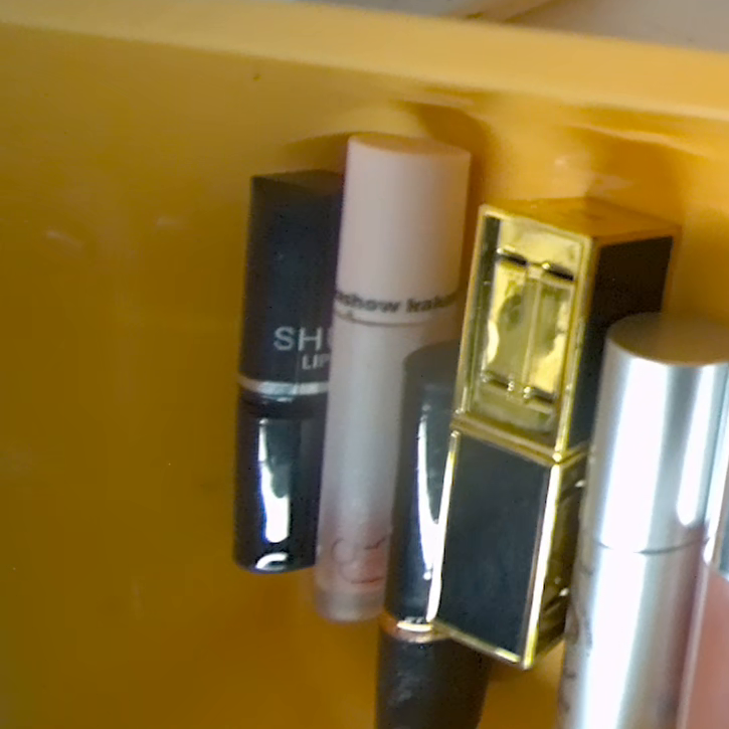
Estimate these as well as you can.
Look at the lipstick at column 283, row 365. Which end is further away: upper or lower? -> the lower end
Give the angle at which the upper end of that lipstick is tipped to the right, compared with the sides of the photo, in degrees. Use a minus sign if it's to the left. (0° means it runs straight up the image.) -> 3
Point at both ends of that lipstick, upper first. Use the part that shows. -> column 293, row 169 and column 273, row 574
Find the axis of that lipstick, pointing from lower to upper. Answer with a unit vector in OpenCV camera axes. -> [0.00, -0.92, -0.38]
